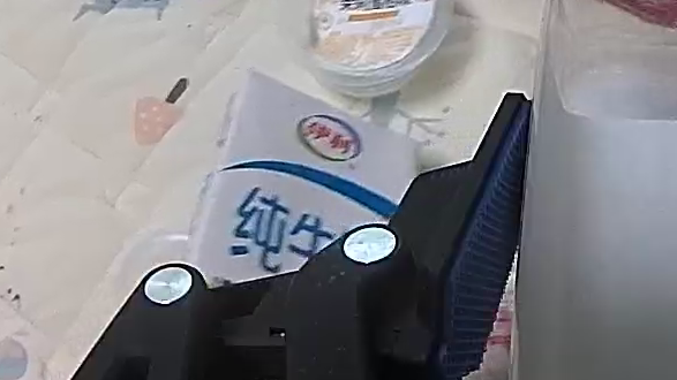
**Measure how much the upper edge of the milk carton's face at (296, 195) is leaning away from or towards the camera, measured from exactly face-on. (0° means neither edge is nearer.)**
away by 29 degrees

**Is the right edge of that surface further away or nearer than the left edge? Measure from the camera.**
further away

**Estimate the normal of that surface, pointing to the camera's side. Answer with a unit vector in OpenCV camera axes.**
x=0.39, y=-0.46, z=-0.80

